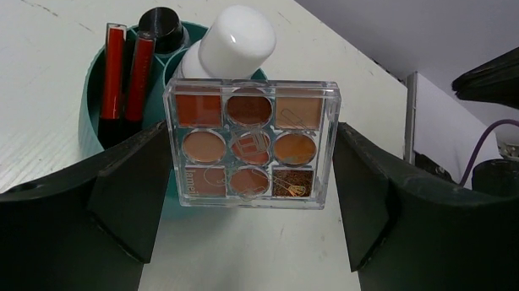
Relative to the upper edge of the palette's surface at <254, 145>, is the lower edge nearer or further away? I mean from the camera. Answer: Further away
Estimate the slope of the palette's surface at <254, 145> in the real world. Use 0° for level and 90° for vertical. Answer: 65 degrees
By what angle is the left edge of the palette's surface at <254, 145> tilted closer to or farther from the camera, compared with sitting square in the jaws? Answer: 1 degree closer
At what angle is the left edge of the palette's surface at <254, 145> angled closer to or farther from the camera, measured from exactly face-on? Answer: 2 degrees farther
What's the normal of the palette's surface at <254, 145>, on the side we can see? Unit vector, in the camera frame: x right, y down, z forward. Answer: x=-0.01, y=0.60, z=-0.80
